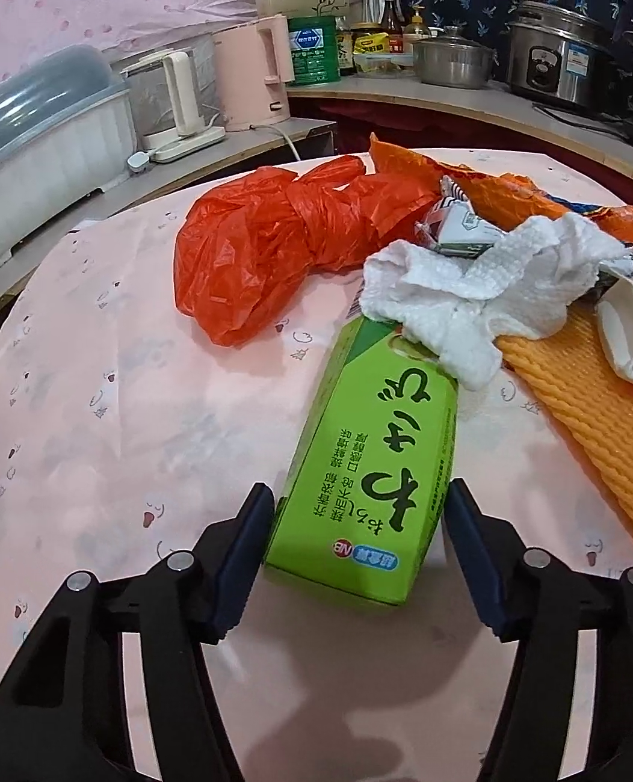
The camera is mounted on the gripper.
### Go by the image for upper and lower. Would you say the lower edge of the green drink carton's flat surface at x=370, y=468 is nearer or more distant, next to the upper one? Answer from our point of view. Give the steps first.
Normal (right, down, forward): [-0.02, -0.59, -0.80]
Result: Nearer.

